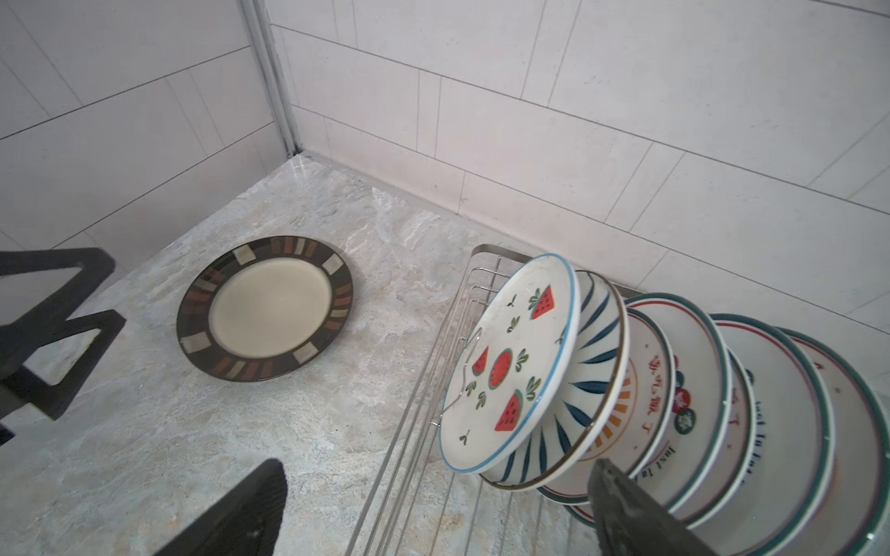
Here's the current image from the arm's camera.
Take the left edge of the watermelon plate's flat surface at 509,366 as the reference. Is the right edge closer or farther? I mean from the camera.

closer

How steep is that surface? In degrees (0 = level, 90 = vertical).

71 degrees

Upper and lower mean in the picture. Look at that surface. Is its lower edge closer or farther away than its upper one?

closer

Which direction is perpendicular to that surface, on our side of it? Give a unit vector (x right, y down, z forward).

(-0.86, -0.49, -0.13)

